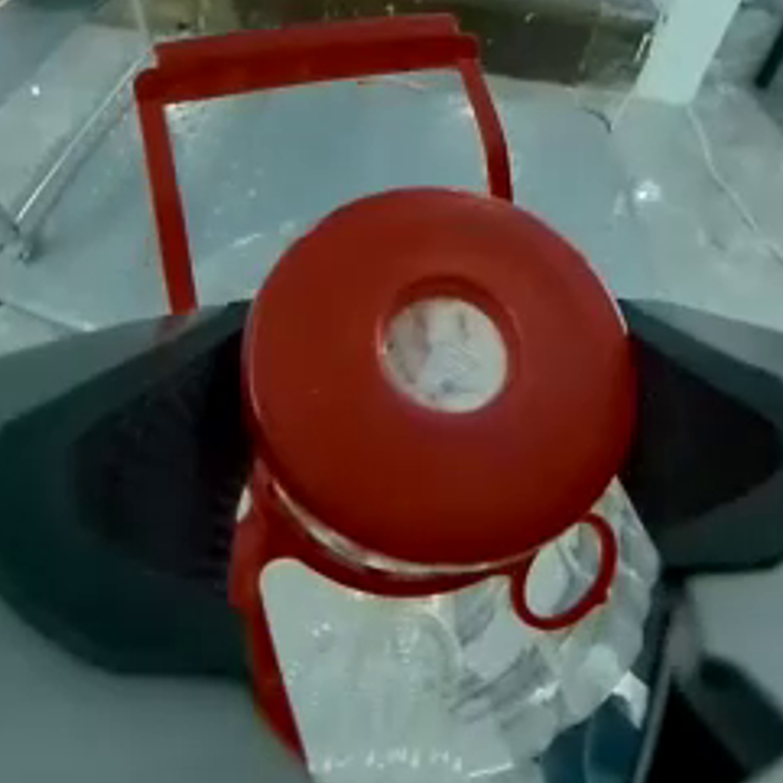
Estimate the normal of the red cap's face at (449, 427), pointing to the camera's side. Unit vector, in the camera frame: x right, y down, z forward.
x=0.04, y=-0.05, z=-1.00
